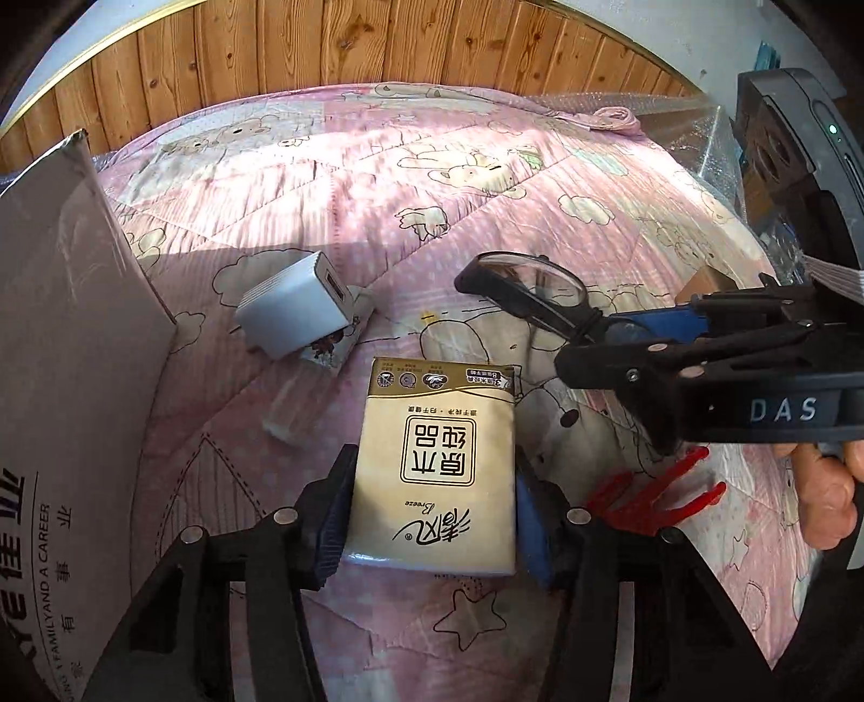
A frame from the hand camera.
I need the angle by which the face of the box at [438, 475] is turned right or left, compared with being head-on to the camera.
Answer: 0°.
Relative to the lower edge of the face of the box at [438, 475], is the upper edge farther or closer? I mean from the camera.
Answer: Farther.
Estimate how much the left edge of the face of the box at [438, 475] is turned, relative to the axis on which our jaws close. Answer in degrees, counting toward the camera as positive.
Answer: -2
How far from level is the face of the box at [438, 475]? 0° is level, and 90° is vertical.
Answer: 9°.
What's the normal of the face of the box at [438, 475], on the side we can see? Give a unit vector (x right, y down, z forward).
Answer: x=-0.01, y=-0.54, z=-0.84
